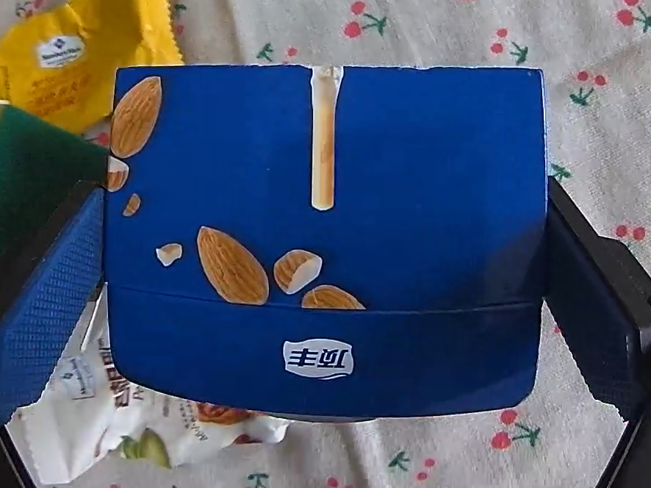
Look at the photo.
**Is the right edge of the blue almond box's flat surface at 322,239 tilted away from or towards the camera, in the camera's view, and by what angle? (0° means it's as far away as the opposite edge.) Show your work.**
Normal (right, down, forward): [-0.09, 0.12, -0.99]
Result: towards by 6°

